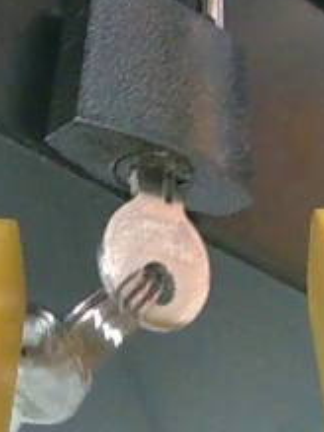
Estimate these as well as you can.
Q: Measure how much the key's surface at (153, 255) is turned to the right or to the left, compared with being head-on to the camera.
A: To the right by 16 degrees
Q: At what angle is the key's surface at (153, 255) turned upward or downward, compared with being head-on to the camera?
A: Upward by 6 degrees
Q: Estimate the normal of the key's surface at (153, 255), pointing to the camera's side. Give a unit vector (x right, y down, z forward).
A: (0.28, -0.15, -0.95)
